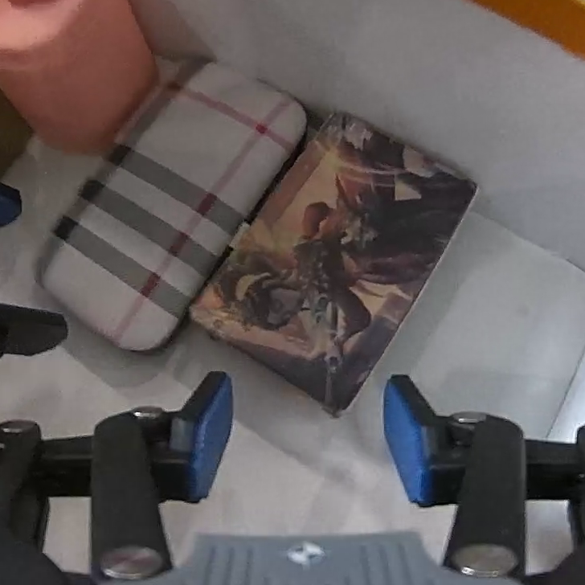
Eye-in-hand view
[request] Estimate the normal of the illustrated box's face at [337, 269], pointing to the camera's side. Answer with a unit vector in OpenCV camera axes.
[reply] [-0.06, -0.22, -0.97]
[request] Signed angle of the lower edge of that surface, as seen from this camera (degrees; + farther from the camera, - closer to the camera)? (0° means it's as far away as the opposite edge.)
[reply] -15
